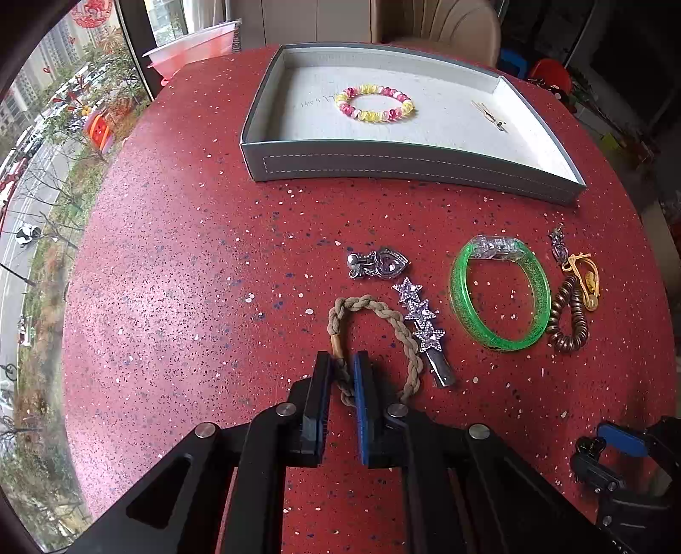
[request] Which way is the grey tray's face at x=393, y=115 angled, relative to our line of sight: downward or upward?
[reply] Up.
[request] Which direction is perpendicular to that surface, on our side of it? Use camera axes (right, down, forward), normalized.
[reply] (0.05, -0.37, -0.93)
